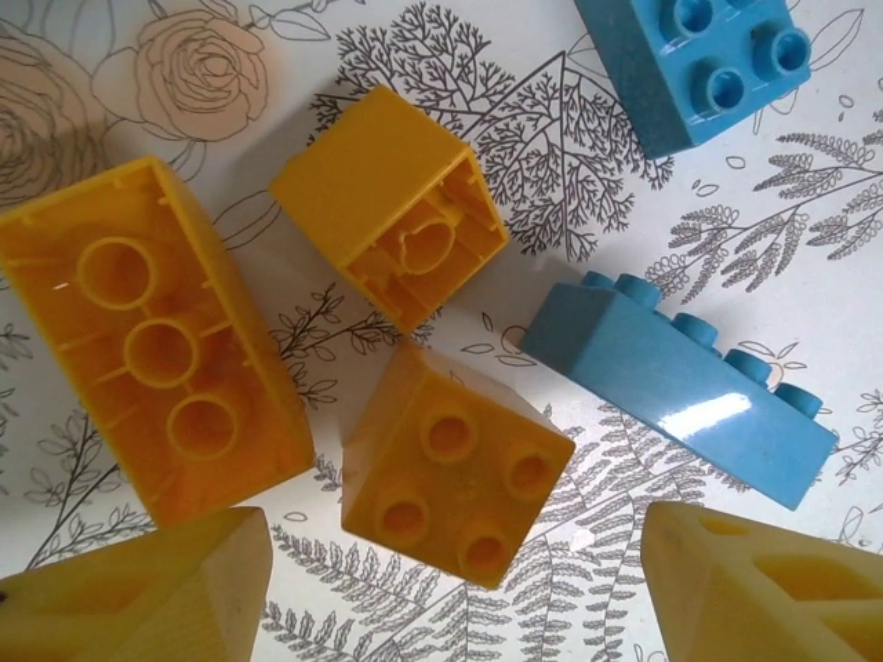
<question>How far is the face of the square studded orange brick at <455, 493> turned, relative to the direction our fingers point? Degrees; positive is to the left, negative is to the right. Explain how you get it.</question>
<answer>Normal (right, down, forward): x=0.10, y=0.13, z=-0.99
Fingers: x=0.01, y=-0.43, z=0.90
Result: -7</answer>
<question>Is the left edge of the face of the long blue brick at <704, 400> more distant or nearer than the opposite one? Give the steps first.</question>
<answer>Normal (right, down, forward): x=0.15, y=0.16, z=-0.98
Result: Nearer</answer>
